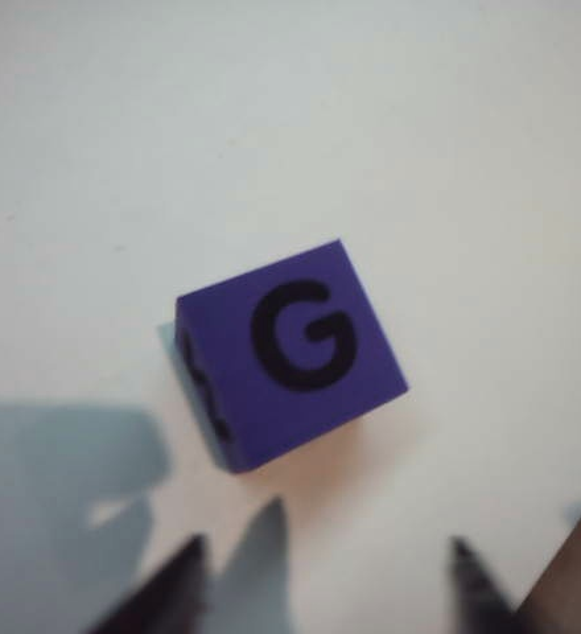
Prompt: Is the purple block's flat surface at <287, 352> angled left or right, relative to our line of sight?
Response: Right.

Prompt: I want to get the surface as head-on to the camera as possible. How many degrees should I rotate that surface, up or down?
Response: Turn it down by 12°.

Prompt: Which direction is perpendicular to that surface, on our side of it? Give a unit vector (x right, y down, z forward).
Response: [0.17, -0.26, -0.95]

